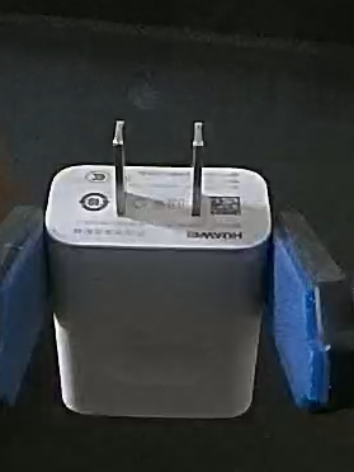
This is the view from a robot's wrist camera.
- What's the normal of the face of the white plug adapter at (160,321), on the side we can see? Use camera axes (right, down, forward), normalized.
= x=0.00, y=0.57, z=-0.82
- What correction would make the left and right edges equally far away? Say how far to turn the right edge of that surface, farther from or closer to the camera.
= Turn it 1° farther from the camera
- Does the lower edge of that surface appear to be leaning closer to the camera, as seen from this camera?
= No
